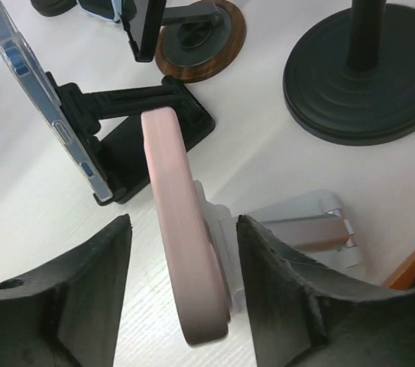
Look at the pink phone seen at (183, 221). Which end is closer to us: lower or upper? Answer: Lower
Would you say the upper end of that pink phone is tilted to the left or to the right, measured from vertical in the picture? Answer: Left
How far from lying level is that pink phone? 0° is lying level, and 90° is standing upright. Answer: 1 deg
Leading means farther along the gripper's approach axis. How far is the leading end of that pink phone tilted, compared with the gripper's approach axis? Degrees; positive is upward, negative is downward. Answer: 12
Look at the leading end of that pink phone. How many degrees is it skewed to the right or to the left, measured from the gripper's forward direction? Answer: Left by 13 deg
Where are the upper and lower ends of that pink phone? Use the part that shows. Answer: (156, 109) and (212, 341)
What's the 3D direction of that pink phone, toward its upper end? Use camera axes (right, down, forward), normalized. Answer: x=-0.25, y=-0.87, z=0.43
